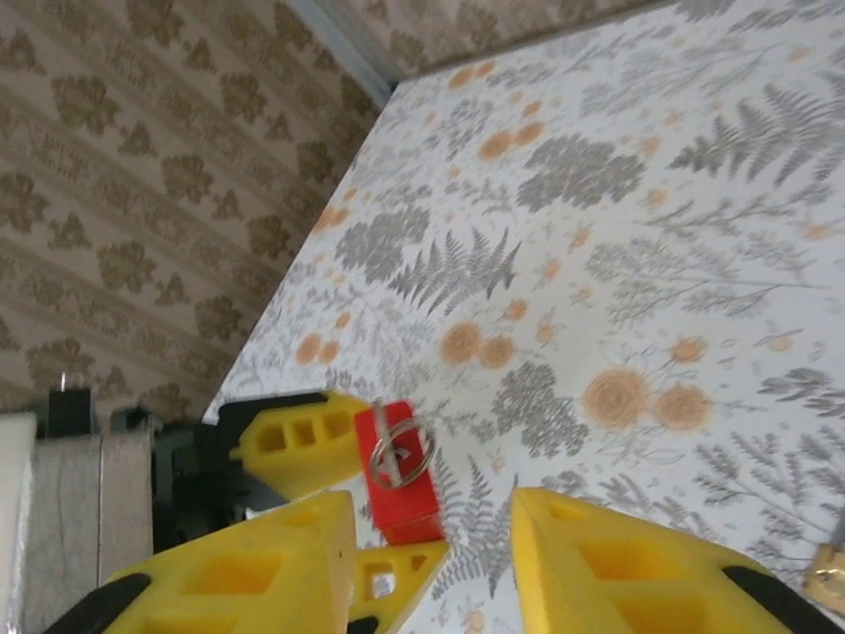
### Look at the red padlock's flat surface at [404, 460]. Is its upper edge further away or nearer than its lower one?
further away

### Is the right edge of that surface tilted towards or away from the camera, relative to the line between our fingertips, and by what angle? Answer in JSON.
{"direction": "towards", "degrees": 4}

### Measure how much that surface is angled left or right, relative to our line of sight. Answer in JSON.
{"direction": "left", "degrees": 7}

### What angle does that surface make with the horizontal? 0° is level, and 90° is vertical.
32°

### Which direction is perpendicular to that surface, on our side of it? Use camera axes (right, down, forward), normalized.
[-0.08, -0.58, -0.81]

